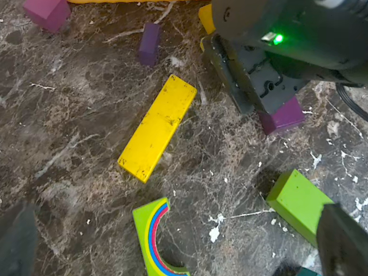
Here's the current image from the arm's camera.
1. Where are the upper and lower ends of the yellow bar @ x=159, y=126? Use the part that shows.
x=184, y=81 and x=132, y=174
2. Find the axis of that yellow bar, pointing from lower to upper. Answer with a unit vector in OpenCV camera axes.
(0.49, -0.85, 0.20)
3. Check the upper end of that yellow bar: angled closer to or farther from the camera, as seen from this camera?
farther
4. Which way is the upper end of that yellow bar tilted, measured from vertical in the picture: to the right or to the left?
right
